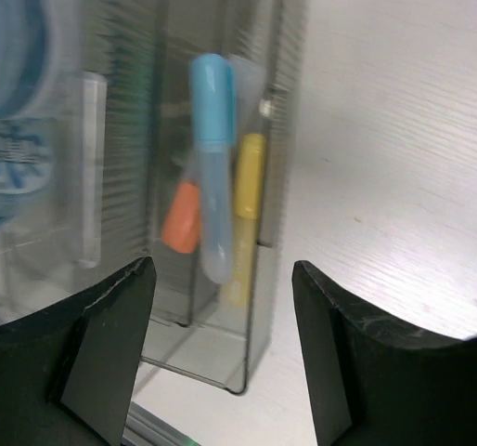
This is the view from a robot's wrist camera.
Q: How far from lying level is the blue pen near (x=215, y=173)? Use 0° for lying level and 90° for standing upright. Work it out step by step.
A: Ends: upper (x=212, y=54); lower (x=217, y=284)
Axis, lower to upper (right, down, forward): [0.00, -0.96, -0.29]
Up: [-0.34, 0.21, -0.92]
Result: 3 degrees
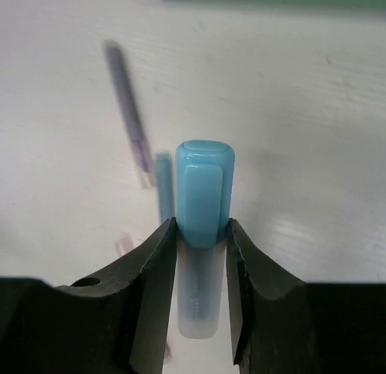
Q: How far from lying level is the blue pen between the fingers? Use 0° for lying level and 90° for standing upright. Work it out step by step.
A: Ends: upper (x=206, y=140); lower (x=195, y=338)
Axis, lower to upper (right, down, forward): [0.04, -0.91, -0.42]
Up: [-0.45, 0.17, -0.88]
Result: 11 degrees
